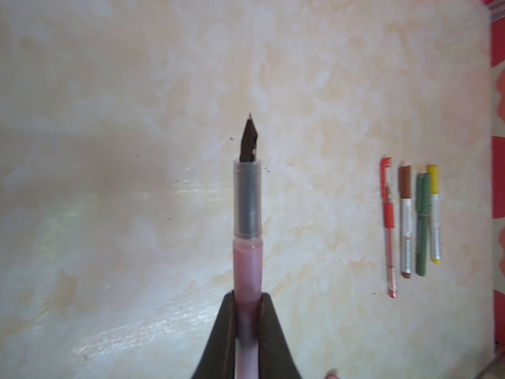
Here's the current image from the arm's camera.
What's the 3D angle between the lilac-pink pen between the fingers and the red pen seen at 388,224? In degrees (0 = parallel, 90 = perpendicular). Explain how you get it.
Ends: upper 247,115; lower 247,378
Axis, lower to upper (right, down, forward): x=0.00, y=-0.98, z=-0.21
Other ends: upper 384,157; lower 393,298
Other axis, lower to upper: x=-0.10, y=-0.99, z=-0.11
Result: 8°
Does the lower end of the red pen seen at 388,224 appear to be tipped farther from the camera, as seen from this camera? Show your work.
Ends: lower 393,298; upper 384,157
Axis, upper to lower (right, down, forward): x=0.10, y=0.99, z=0.11
Result: Yes
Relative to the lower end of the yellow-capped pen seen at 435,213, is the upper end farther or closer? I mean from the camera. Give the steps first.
Ends: upper 434,164; lower 435,263
Axis, lower to upper (right, down, forward): x=-0.03, y=-1.00, z=-0.08
Result: Closer
